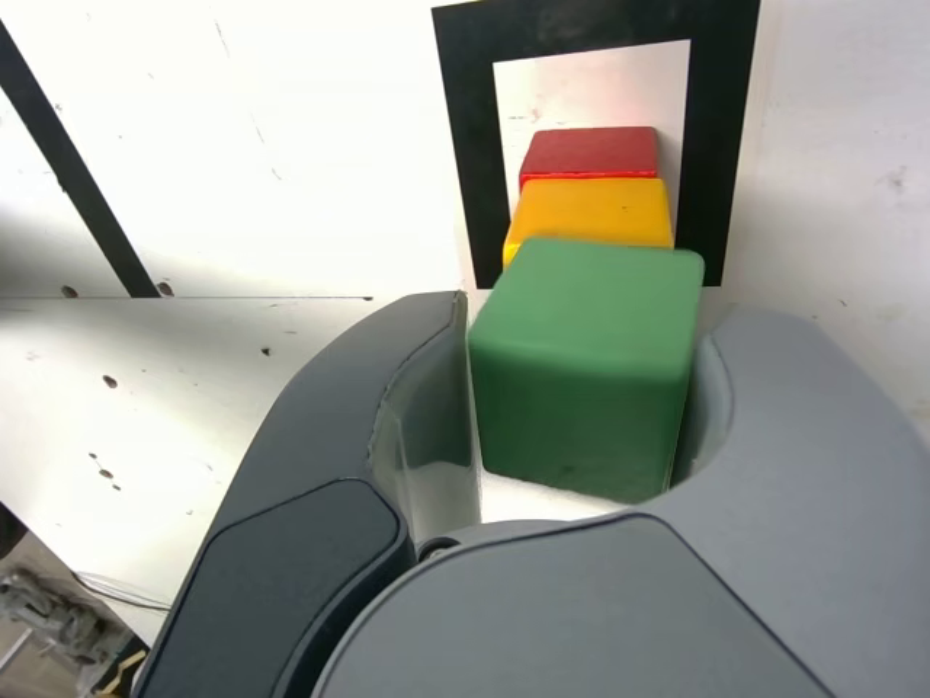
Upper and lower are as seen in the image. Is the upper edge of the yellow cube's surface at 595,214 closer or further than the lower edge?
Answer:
further
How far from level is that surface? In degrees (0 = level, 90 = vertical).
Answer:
87 degrees
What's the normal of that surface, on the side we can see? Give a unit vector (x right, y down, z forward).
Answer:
[-0.12, -0.75, -0.65]
